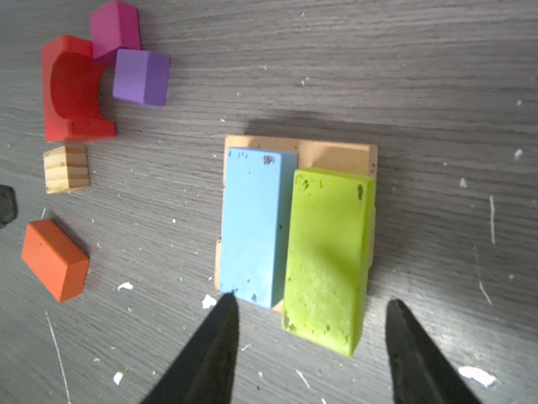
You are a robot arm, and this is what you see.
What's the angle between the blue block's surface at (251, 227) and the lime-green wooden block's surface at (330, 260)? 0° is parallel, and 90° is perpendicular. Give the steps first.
Normal (right, down, forward): (-0.54, 0.16, -0.83)
Other normal: (-0.55, 0.16, -0.82)
Result: 1 deg

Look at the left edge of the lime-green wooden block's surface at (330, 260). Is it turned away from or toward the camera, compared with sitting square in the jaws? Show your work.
Normal (right, down, forward): (-0.55, 0.16, -0.82)
Line between the fingertips: (0.99, 0.01, -0.13)
Result: away

